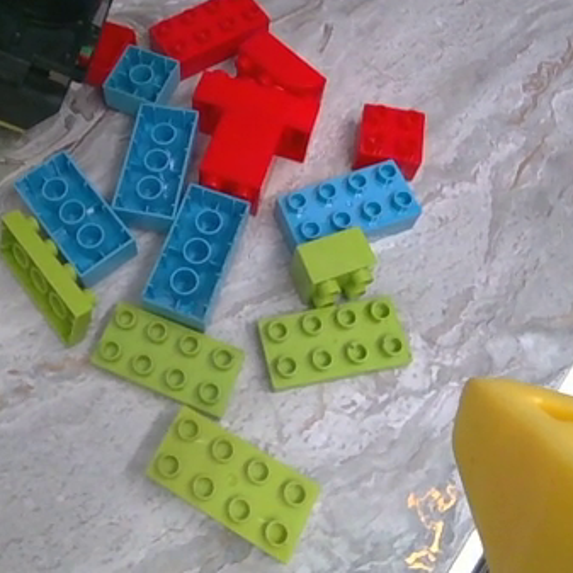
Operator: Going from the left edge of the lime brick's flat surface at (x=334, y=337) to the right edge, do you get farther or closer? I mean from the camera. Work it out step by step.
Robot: Normal (right, down, forward): x=0.09, y=-0.33, z=-0.94
Result: Farther
